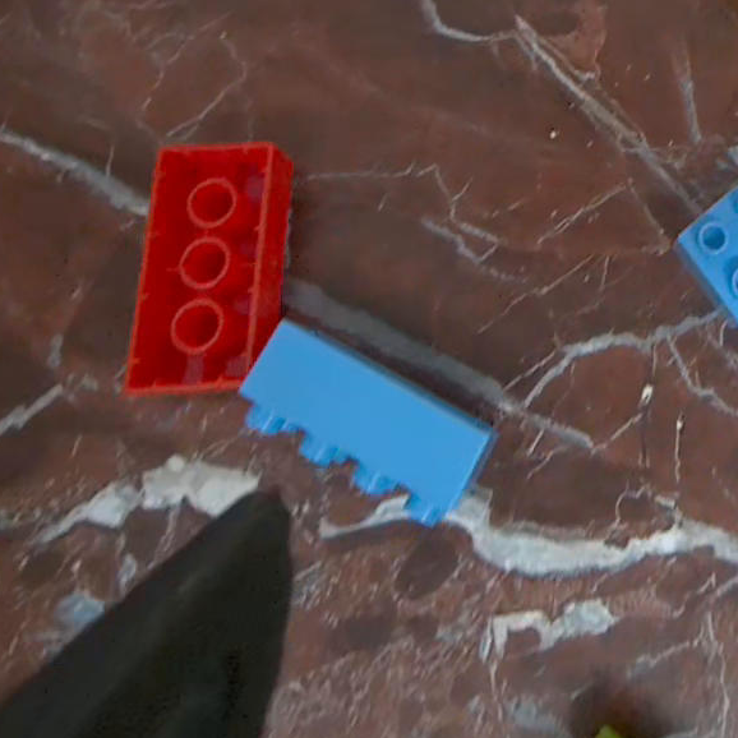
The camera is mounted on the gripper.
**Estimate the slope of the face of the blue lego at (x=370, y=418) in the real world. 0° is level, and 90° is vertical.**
0°.

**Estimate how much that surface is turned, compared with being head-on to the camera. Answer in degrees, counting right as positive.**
-12

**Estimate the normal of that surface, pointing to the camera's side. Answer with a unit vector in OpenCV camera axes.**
(-0.21, -0.06, -0.98)

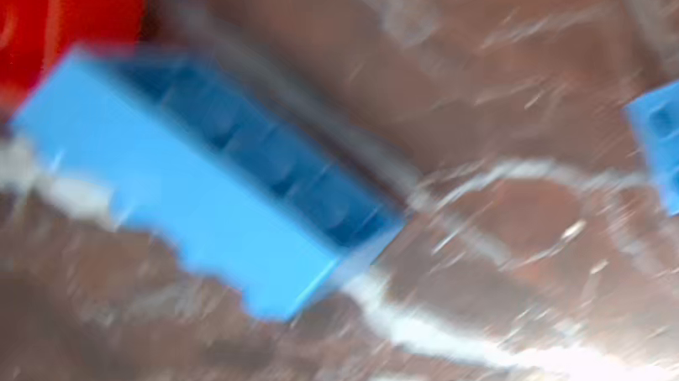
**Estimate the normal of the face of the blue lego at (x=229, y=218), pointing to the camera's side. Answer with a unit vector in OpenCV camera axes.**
(-0.48, 0.19, -0.85)

